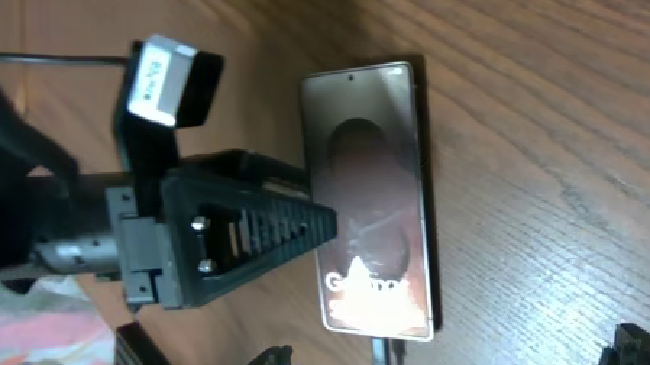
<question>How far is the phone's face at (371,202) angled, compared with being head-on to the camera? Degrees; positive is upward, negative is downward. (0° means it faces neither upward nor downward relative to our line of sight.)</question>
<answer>-12</answer>
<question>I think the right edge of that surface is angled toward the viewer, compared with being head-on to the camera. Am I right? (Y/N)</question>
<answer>Y</answer>
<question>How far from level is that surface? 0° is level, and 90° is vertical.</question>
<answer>10 deg</answer>
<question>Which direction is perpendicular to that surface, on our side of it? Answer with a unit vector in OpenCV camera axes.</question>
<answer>[-0.62, 0.13, -0.77]</answer>
